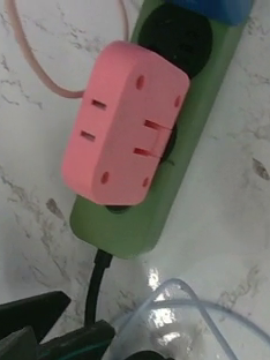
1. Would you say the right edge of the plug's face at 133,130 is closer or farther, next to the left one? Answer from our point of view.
Farther
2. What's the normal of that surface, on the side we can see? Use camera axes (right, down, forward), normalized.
x=0.78, y=0.39, z=-0.48
